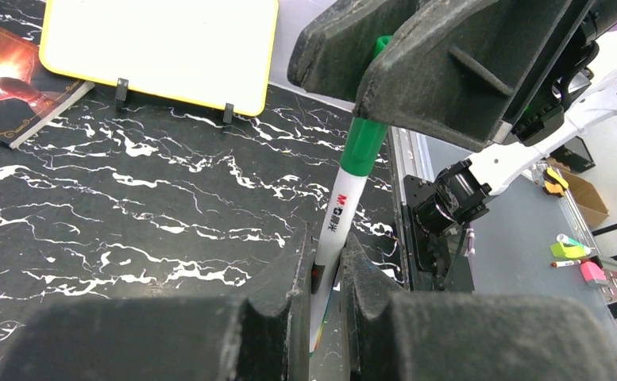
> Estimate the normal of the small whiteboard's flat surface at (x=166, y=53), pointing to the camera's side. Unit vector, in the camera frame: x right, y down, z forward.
(0.35, 0.00, -0.94)
